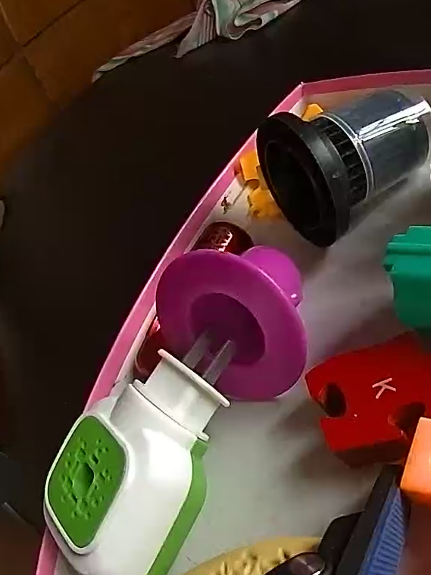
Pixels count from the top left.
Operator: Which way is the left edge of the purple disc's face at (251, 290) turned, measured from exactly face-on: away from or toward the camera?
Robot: Away
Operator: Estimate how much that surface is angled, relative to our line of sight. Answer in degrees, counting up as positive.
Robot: -30
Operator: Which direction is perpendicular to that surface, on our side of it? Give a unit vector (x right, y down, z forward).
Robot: [-0.50, 0.45, -0.74]
